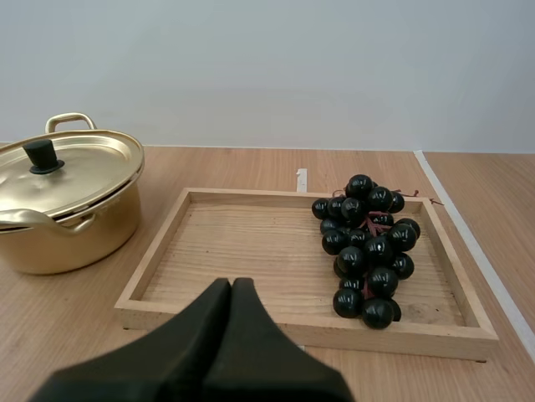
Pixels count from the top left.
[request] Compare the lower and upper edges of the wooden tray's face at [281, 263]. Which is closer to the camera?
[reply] Lower
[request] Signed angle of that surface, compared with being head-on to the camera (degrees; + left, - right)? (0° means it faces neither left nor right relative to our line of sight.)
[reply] 0
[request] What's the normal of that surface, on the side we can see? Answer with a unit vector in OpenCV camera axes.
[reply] x=-0.03, y=-0.81, z=-0.58
